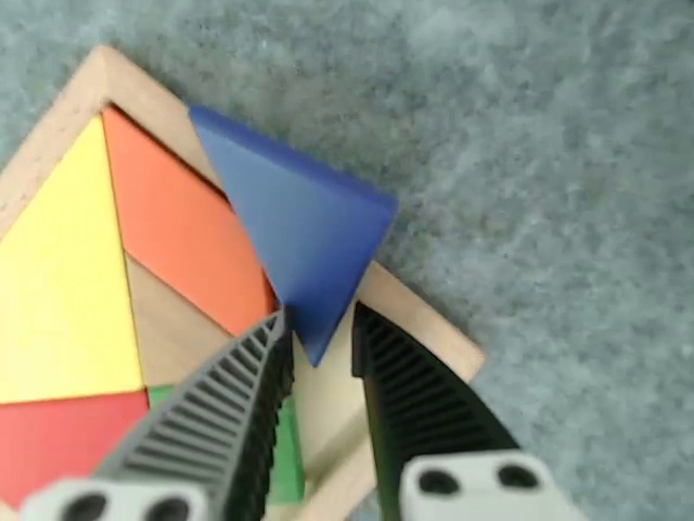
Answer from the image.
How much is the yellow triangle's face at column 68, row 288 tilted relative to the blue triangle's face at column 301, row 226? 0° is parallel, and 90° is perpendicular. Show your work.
Normal (right, down, forward): x=-0.06, y=0.17, z=-0.98
Other normal: x=-0.29, y=0.26, z=-0.92
Result: 15°

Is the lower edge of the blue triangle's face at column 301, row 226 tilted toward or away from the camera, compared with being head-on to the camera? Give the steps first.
Normal (right, down, forward): x=-0.29, y=0.26, z=-0.92
Result: away from the camera

